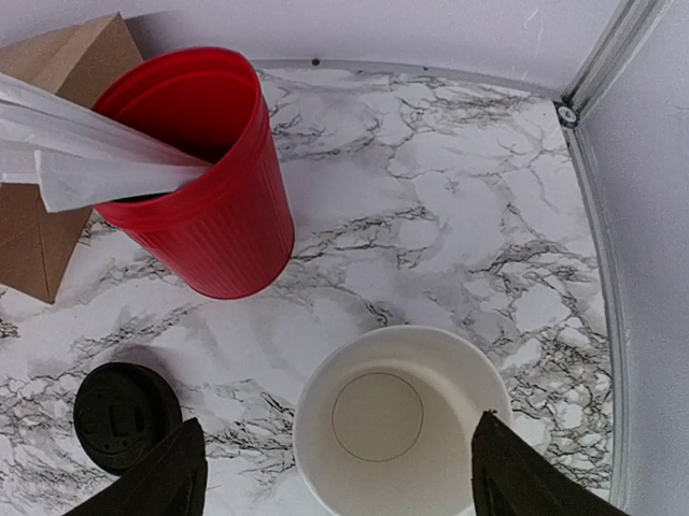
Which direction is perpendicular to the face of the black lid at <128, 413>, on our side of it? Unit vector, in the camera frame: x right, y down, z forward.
(-0.03, -0.33, -0.94)
